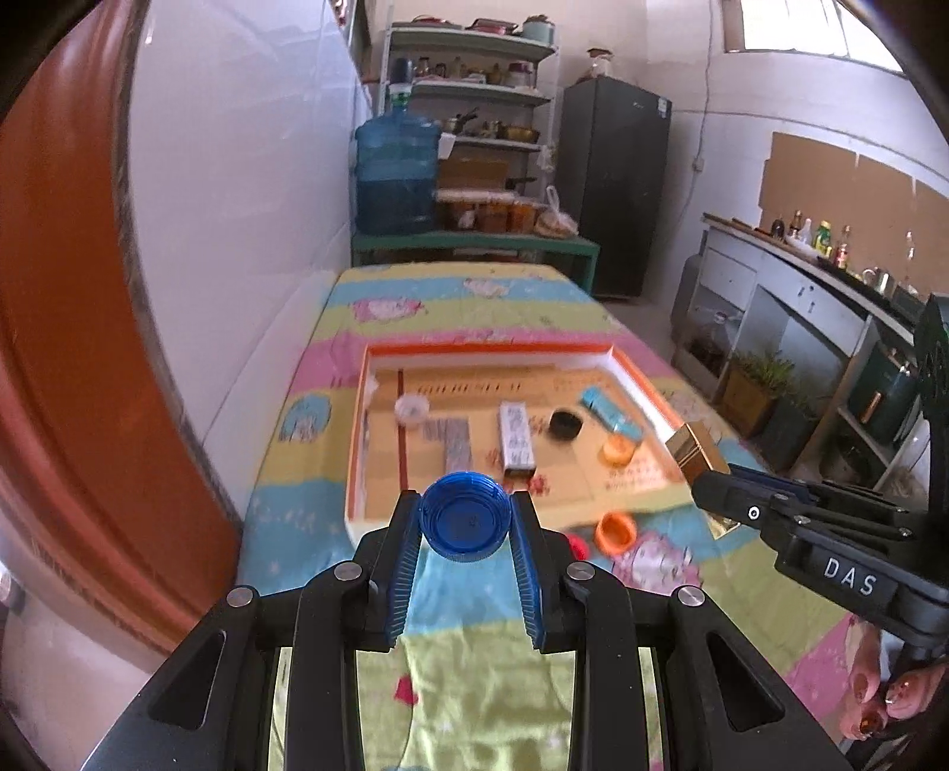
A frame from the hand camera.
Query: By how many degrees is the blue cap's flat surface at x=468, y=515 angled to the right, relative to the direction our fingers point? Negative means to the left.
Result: -2
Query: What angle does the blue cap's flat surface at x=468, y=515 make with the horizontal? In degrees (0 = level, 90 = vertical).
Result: 35°
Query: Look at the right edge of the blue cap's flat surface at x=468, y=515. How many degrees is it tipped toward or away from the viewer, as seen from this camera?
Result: 0°
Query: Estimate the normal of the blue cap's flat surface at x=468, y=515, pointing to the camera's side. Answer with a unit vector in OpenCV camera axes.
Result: x=0.01, y=-0.36, z=-0.93
